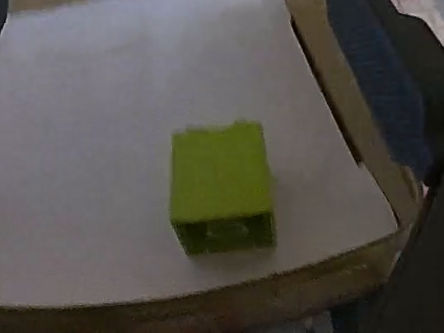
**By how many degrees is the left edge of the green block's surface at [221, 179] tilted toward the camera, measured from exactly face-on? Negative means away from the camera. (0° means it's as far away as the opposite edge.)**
-8

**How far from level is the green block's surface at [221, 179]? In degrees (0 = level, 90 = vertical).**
1 degree

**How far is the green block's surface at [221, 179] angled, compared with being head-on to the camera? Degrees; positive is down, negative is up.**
-31

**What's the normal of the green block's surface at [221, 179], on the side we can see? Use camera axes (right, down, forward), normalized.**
(-0.13, -0.53, -0.84)

